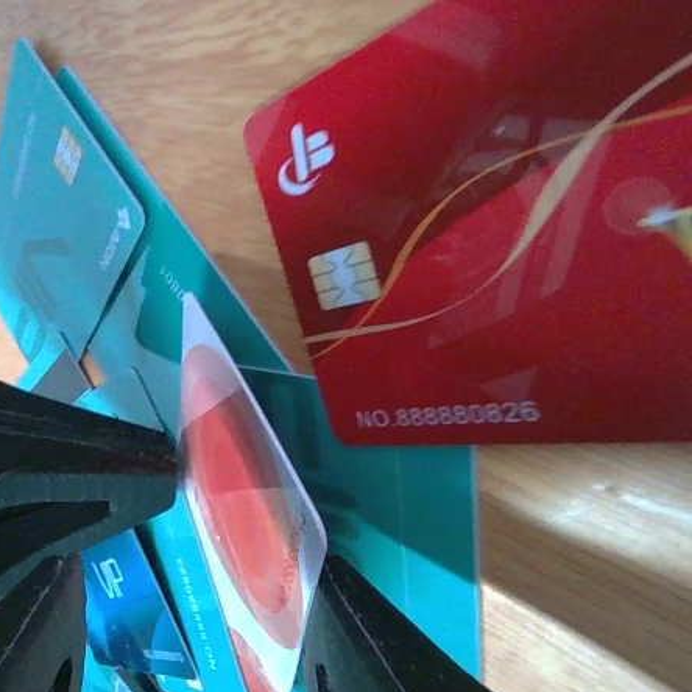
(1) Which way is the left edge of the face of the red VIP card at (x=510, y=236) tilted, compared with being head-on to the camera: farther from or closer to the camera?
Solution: farther from the camera
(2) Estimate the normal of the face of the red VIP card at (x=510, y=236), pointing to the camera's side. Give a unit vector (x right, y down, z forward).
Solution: [-0.56, 0.28, -0.78]
